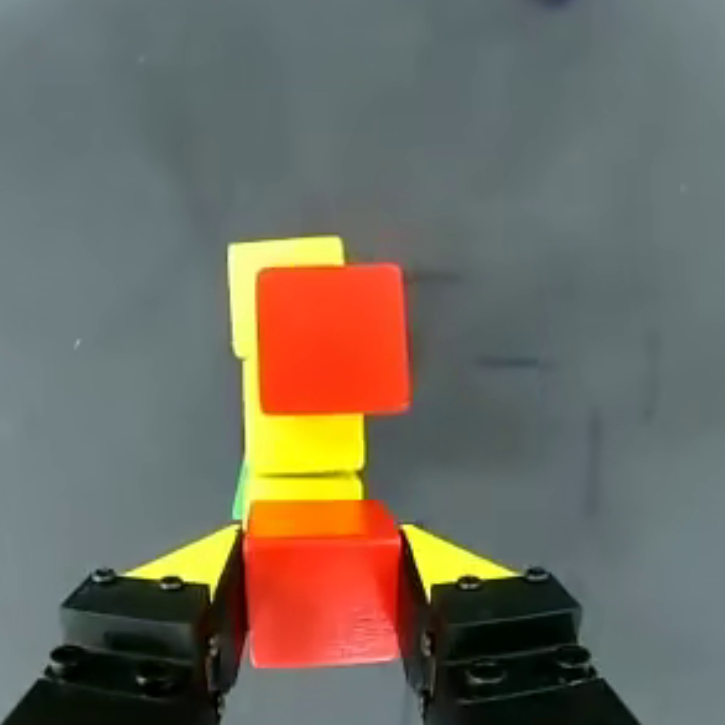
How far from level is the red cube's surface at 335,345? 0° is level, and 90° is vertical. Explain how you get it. Normal (right, down, forward): (0.08, -0.04, -1.00)
Up: (0.07, -0.04, -1.00)
Result: 0°
